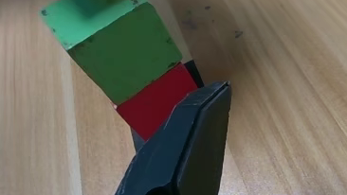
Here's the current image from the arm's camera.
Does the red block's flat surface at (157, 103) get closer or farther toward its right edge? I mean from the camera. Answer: farther
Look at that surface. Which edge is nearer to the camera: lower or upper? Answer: the upper edge
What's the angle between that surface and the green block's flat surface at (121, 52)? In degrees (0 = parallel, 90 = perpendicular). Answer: 4°
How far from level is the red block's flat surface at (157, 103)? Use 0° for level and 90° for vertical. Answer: 88°
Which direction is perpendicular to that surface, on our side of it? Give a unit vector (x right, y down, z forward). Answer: [0.42, 0.60, -0.68]
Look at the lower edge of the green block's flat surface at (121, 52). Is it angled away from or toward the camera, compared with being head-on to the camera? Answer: away from the camera
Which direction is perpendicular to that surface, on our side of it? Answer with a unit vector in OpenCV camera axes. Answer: [0.42, 0.54, -0.73]
